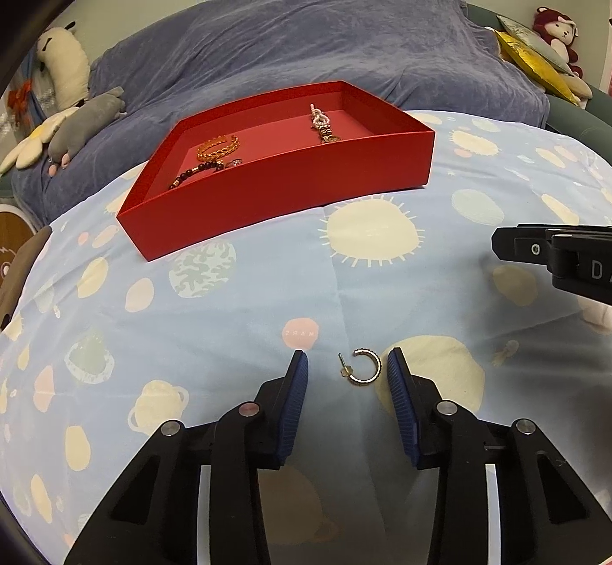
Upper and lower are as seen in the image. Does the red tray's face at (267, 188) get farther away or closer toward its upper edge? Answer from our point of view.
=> Closer.
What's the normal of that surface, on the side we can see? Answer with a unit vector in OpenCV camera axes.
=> (0.22, 0.75, -0.62)
